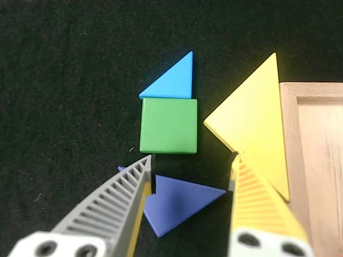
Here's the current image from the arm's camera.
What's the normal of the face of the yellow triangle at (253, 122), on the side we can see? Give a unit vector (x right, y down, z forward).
[-0.03, -0.20, -0.98]
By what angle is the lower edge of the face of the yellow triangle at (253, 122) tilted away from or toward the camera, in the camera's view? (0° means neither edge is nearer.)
14° toward
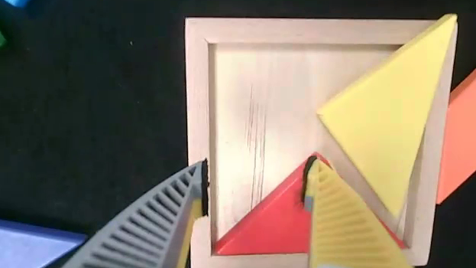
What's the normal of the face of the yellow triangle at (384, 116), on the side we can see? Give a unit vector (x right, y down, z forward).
[0.04, 0.29, -0.96]
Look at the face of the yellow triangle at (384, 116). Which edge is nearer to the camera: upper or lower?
upper
